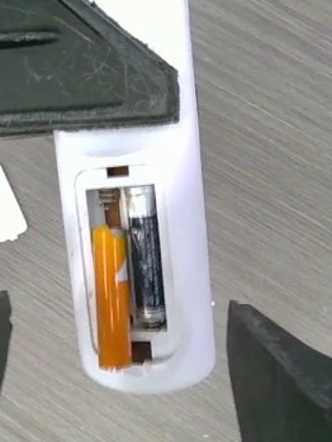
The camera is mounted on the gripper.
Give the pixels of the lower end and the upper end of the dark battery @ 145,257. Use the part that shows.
152,329 and 137,186
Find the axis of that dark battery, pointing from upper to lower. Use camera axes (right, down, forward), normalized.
x=0.10, y=0.98, z=0.16
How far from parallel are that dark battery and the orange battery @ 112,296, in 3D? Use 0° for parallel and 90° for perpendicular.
6°
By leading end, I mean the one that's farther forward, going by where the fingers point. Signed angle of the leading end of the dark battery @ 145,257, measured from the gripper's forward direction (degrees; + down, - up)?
-51
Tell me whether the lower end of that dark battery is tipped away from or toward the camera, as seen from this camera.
Away
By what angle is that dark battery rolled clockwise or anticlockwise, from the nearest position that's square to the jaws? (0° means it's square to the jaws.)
Anticlockwise by 9°
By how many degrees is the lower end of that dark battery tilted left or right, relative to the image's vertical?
Right by 6°
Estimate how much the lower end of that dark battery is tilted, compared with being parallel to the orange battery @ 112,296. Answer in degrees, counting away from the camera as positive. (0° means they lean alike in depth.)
4
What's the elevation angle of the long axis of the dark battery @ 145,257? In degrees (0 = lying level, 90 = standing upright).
14°
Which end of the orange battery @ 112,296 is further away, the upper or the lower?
Lower
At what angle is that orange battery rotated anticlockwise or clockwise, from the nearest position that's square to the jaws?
Anticlockwise by 2°
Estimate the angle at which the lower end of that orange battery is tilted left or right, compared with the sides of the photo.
Right by 2°
